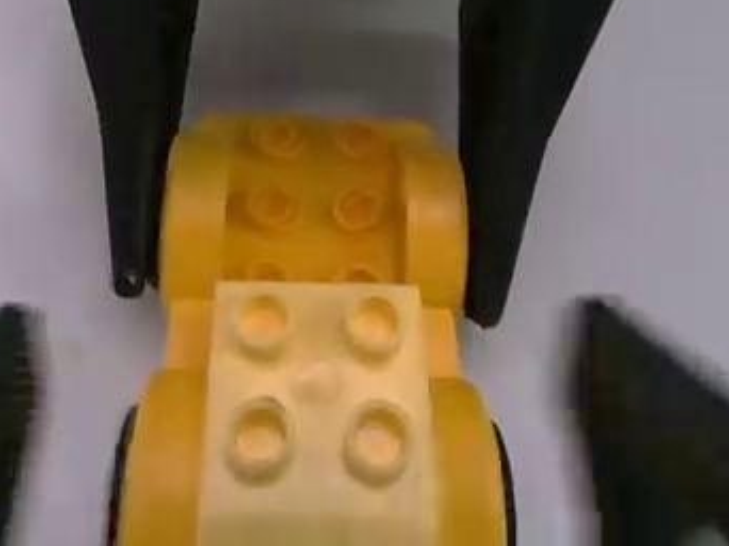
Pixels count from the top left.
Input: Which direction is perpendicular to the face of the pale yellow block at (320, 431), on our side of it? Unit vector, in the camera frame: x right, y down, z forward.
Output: x=0.12, y=-0.36, z=-0.93
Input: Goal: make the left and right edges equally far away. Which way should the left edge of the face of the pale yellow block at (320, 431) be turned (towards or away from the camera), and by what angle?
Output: Turn it away from the camera by 4 degrees.
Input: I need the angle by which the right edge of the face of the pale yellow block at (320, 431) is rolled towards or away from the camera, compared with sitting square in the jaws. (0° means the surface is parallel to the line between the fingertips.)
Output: Away by 3 degrees.
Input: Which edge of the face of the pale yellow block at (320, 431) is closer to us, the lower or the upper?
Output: Lower.
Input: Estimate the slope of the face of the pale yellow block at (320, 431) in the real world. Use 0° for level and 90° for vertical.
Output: 3 degrees.
